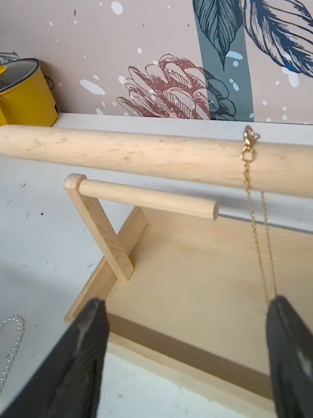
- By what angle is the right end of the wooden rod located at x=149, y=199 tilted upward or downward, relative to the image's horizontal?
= down by 10°
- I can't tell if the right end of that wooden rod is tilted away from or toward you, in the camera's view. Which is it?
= toward
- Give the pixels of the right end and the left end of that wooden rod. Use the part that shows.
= x=218, y=211 and x=78, y=185
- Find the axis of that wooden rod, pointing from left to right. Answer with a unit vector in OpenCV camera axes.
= (0.86, 0.16, -0.47)
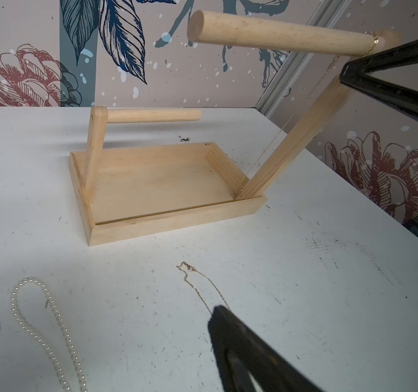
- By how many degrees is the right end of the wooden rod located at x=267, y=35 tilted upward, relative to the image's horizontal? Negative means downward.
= -6
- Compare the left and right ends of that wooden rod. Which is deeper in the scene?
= right
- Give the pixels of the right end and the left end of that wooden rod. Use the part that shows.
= x=372, y=46 and x=187, y=26
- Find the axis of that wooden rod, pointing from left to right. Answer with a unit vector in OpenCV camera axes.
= (0.73, -0.12, 0.67)
